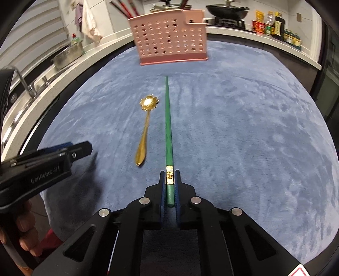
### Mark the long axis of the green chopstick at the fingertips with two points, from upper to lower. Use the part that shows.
(166, 76) and (170, 207)

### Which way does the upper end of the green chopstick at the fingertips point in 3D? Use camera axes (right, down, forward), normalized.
x=-0.03, y=-0.78, z=0.63

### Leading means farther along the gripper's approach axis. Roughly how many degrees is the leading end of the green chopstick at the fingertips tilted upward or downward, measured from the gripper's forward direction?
38 degrees up

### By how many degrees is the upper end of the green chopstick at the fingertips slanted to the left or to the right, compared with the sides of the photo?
2 degrees left

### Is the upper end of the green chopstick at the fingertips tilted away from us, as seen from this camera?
yes

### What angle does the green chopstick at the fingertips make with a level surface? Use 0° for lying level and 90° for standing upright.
2 degrees

